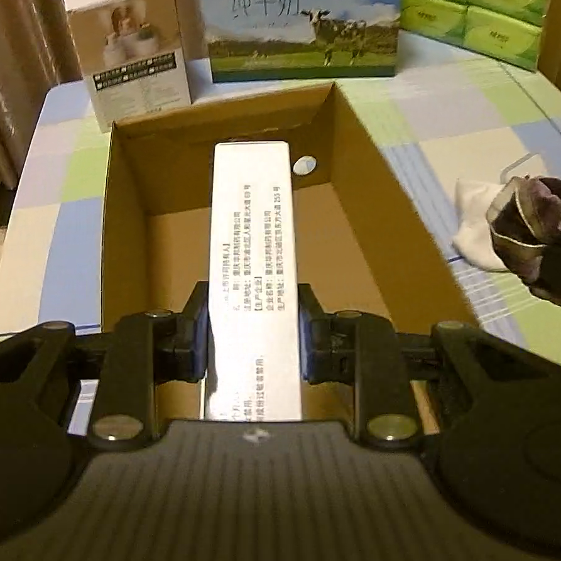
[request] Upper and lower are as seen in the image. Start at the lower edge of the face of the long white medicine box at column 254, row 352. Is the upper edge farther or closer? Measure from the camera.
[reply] Farther.
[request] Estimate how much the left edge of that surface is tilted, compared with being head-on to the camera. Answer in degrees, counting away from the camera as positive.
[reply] 3
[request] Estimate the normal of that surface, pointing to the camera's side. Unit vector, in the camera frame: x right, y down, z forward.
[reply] x=-0.01, y=-0.29, z=-0.96
